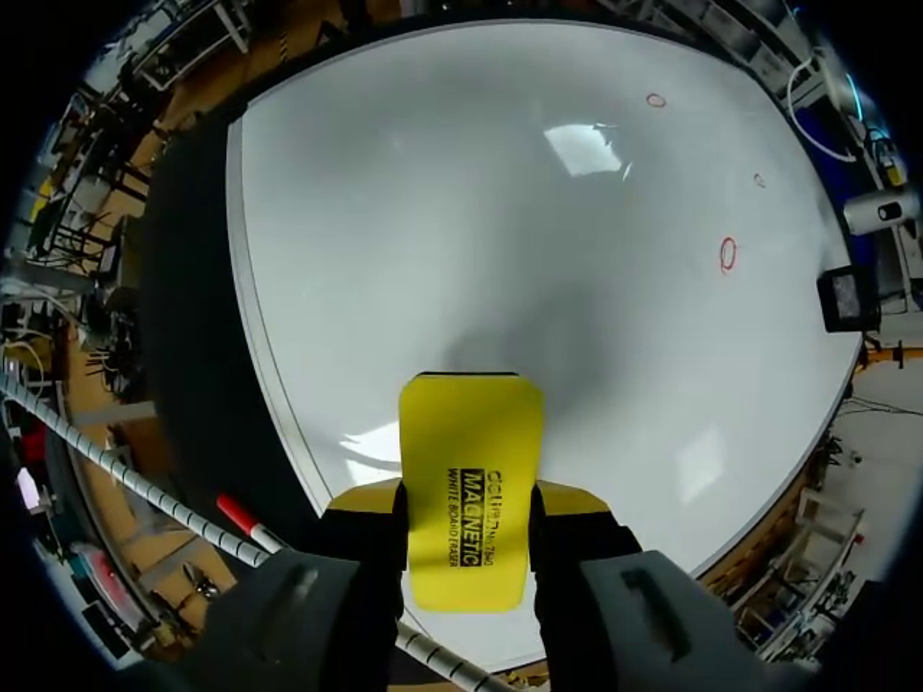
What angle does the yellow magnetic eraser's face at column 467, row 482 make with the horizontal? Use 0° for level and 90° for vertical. 3 degrees
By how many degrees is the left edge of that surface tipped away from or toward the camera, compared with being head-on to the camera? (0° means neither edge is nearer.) Away by 1 degree
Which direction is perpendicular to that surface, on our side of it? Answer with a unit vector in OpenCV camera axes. (-0.03, -0.07, -1.00)
